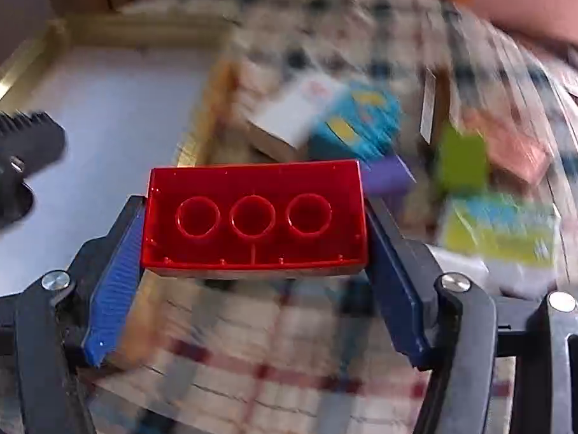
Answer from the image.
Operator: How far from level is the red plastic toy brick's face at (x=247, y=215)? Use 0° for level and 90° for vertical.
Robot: 22 deg.
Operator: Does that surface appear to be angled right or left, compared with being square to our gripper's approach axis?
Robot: Left.
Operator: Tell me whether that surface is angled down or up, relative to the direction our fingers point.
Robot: Up.
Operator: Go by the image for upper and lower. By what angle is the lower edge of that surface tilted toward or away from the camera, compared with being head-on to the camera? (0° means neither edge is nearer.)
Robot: Toward by 11 deg.
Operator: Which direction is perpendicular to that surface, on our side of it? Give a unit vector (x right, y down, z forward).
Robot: x=-0.02, y=-0.19, z=-0.98
